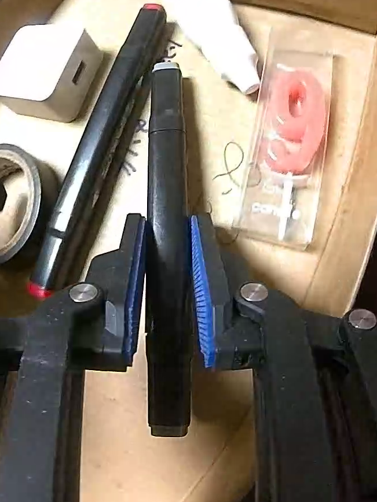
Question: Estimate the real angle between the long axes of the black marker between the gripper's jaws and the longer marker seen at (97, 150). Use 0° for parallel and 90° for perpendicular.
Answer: 22 deg

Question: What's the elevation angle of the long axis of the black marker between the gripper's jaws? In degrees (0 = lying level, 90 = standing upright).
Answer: 4 deg

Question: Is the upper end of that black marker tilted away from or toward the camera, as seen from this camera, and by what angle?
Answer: 14 deg away

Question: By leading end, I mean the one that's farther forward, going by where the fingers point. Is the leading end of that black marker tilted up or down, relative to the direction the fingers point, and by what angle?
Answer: 46 deg up

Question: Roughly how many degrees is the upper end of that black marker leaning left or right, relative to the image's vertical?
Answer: 1 deg left

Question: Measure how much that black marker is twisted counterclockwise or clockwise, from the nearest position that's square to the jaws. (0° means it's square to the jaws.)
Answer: 1 deg counterclockwise

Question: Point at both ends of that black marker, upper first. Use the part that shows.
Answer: (164, 62) and (171, 437)

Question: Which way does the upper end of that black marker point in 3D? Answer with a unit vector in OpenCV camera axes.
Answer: (-0.04, -0.98, 0.18)

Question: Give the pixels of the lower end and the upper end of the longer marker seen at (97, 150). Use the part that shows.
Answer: (42, 298) and (159, 5)

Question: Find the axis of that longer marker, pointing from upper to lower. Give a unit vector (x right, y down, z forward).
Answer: (-0.30, 0.95, -0.03)

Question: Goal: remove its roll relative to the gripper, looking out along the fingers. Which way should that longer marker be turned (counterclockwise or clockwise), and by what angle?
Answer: Turn it 22 deg counterclockwise

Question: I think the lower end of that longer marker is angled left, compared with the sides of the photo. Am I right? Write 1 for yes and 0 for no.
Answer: 1

